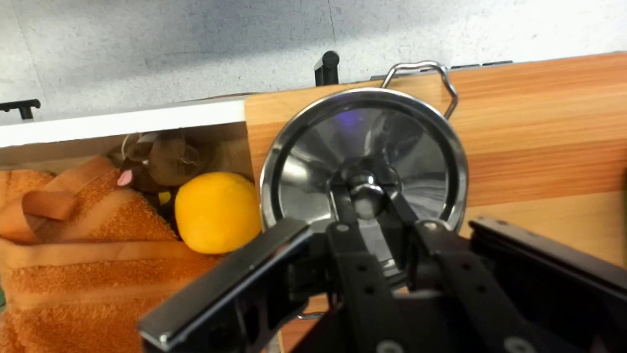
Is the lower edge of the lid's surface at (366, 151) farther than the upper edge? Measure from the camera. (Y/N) Y
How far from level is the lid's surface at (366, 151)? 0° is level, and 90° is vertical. 6 degrees
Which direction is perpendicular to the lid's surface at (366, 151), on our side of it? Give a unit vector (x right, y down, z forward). x=-0.03, y=0.34, z=-0.94
